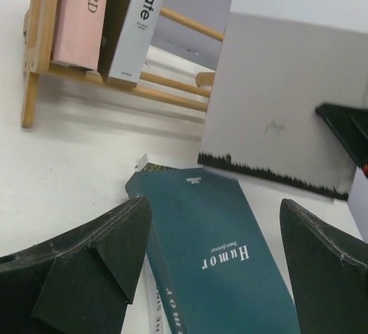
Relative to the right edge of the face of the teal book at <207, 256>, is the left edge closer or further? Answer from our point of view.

Closer.

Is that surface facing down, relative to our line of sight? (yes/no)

No.

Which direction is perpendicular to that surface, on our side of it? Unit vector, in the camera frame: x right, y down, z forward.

(0.48, -0.50, -0.72)

